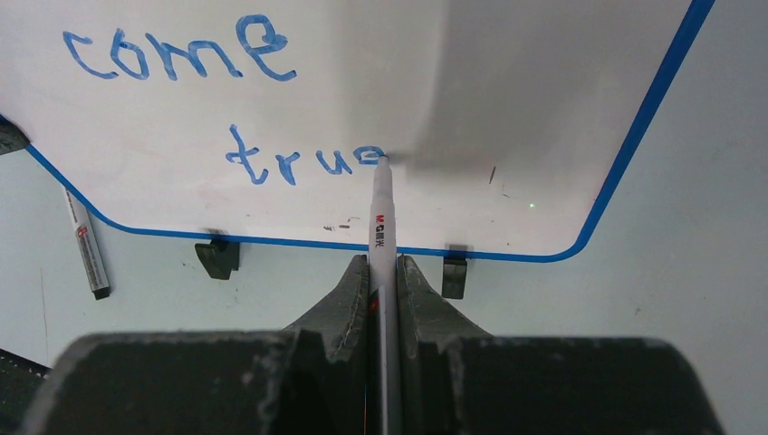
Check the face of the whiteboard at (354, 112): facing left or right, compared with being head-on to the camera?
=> left
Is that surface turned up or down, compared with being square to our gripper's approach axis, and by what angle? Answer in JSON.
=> {"direction": "down", "degrees": 1}
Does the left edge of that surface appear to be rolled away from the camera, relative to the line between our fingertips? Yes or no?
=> yes
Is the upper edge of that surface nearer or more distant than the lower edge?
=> nearer
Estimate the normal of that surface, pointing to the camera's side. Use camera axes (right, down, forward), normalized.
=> x=-0.15, y=0.77, z=-0.62
